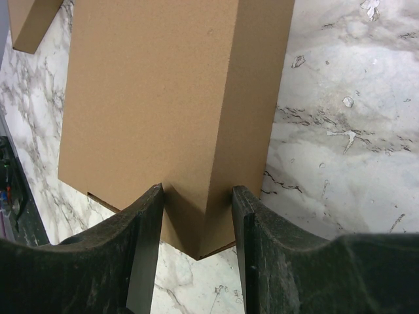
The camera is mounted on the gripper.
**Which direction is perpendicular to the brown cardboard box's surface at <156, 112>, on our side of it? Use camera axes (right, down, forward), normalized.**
(-0.61, -0.02, -0.79)

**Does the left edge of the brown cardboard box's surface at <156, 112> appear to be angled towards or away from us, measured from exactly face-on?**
Away

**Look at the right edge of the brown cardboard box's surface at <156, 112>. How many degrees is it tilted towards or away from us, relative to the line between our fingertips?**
39 degrees towards

